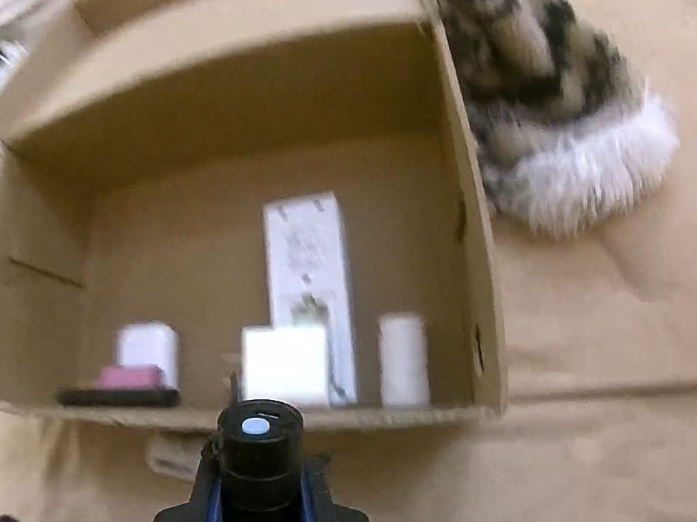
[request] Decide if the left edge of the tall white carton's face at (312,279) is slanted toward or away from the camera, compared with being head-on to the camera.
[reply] Away
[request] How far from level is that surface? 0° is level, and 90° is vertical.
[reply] 20 degrees
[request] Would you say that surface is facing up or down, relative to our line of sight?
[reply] Up
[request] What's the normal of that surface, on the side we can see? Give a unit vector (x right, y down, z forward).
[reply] (-0.17, -0.30, -0.94)
